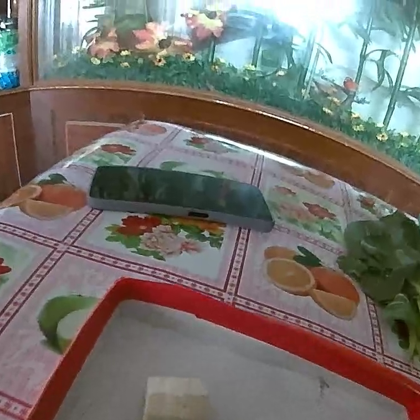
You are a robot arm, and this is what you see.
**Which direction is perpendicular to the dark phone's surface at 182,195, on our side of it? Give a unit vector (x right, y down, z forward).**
[0.23, -0.84, -0.49]

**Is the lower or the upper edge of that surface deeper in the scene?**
Upper

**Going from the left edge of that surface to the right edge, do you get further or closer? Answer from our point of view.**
Further

